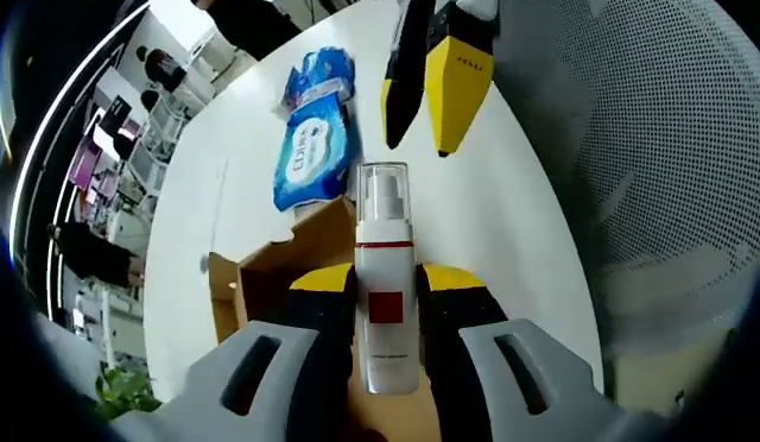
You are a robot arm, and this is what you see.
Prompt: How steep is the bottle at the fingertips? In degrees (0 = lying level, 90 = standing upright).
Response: 6°.

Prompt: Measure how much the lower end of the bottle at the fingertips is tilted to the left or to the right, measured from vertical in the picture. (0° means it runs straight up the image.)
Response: 2° to the right.

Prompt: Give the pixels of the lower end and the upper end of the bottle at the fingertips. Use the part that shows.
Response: (389, 393) and (382, 163)

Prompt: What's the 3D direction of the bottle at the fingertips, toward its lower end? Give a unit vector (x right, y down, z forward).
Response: (0.02, 0.98, -0.21)

